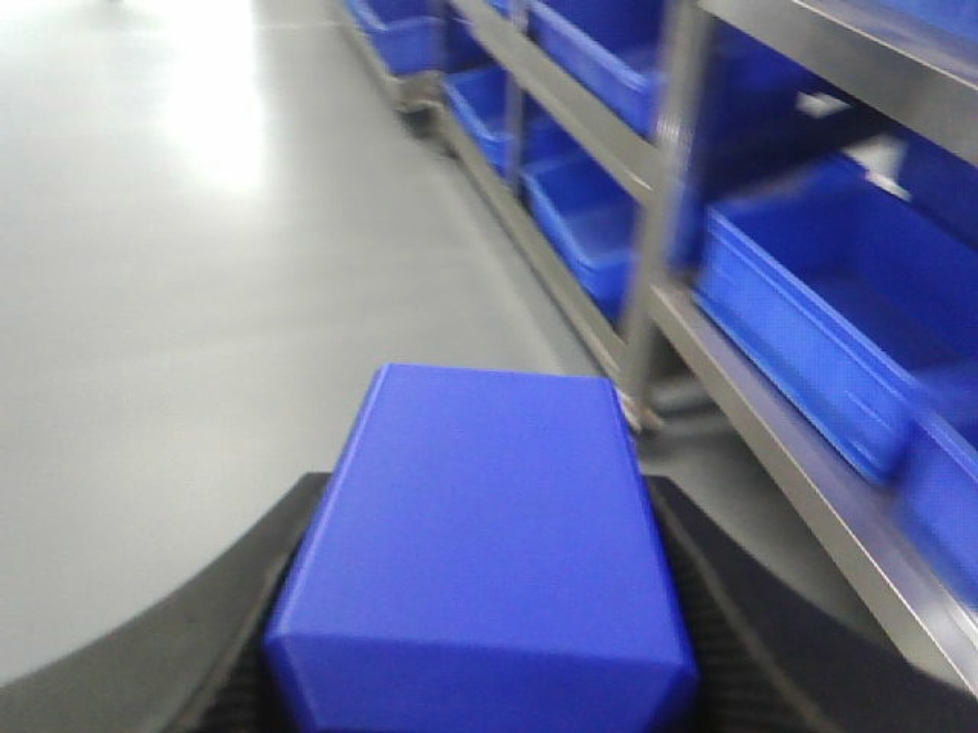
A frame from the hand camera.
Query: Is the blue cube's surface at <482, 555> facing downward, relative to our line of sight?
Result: No
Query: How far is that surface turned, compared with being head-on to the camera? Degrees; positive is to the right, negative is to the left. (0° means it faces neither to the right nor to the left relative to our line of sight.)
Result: 4
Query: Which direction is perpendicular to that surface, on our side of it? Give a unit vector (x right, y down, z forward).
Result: x=0.05, y=-0.88, z=-0.48
